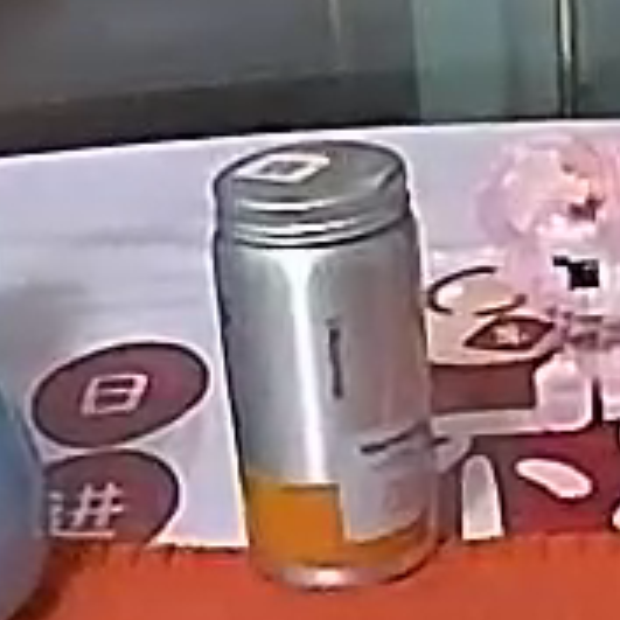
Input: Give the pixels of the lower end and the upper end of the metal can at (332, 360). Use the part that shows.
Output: (364, 581) and (300, 140)
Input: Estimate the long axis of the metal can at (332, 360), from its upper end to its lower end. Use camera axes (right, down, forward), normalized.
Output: (0.14, 0.93, 0.33)
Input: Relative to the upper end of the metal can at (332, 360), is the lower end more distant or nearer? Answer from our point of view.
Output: more distant
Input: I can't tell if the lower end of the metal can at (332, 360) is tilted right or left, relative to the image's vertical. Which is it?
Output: right
